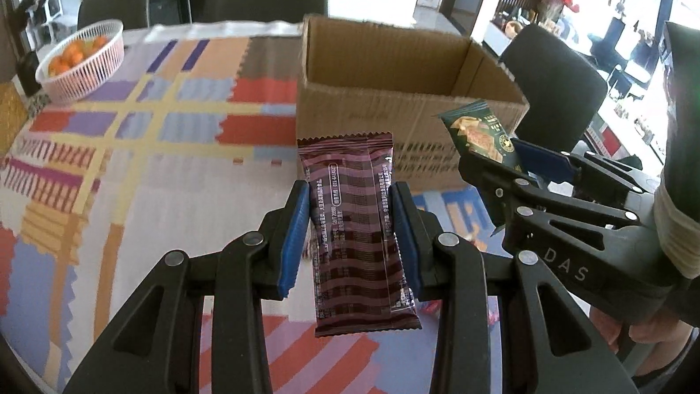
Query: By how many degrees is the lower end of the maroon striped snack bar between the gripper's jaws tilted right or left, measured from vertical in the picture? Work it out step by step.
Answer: Ends: lower <367, 337>; upper <345, 133>
Result: 6 deg right
